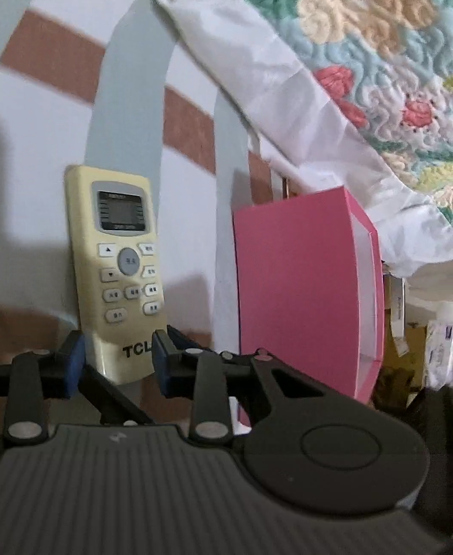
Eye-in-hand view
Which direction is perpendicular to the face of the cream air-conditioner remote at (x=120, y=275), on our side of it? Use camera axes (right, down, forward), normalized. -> [0.81, -0.11, -0.57]
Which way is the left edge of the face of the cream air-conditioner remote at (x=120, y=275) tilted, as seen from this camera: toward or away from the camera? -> Toward the camera.
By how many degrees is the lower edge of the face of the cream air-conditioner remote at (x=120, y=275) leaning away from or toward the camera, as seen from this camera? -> 8° toward the camera.
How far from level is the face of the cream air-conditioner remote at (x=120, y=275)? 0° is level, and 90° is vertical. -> 3°.
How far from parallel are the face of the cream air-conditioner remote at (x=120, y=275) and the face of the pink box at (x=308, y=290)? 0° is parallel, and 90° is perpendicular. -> 88°.
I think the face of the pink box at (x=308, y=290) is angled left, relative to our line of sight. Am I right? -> Yes.
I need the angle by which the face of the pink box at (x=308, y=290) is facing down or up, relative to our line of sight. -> 0°.
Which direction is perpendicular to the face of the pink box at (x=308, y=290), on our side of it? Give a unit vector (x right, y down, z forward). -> [-0.55, -0.03, -0.84]
